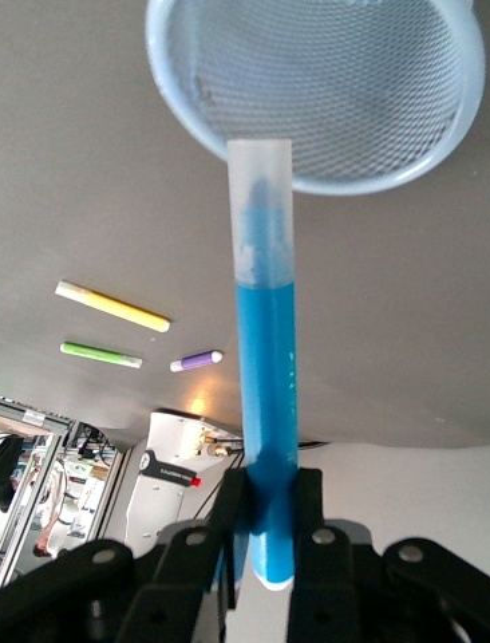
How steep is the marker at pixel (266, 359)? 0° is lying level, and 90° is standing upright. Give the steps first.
Ends: upper (257, 140); lower (276, 590)
Axis, lower to upper (right, down, forward): [-0.05, -0.97, -0.25]
Up: [-0.24, 0.90, -0.36]
Result: 50 degrees

